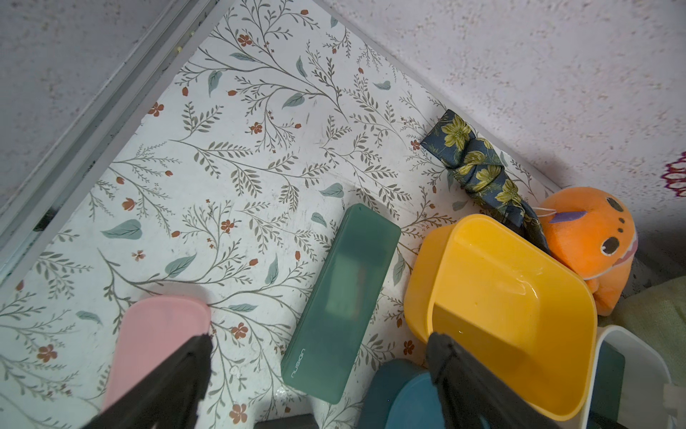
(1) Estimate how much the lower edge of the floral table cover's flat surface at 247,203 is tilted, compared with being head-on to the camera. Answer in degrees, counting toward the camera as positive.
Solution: 9
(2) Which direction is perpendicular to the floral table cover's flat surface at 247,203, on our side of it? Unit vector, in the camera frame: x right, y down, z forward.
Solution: [0.33, -0.12, -0.94]
